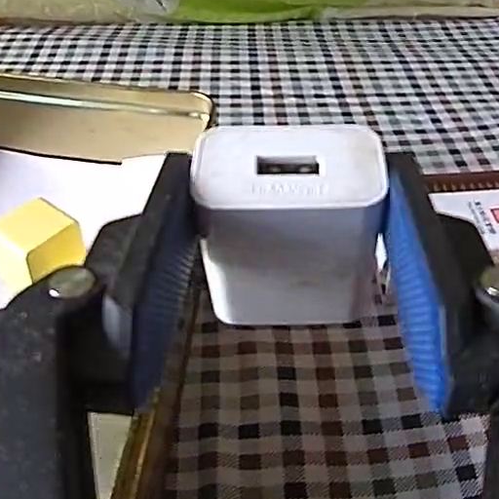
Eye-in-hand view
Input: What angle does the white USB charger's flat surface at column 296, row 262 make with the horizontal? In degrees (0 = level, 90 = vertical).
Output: 78°.
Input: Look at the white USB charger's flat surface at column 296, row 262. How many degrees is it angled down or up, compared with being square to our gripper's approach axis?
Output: Down by 18°.
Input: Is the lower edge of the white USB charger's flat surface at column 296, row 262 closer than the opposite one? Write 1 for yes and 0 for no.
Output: 0
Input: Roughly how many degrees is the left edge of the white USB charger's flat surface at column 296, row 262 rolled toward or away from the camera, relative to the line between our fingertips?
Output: 0°.
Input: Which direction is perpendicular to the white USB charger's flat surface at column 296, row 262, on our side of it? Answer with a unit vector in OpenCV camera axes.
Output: (-0.03, 0.82, -0.57)
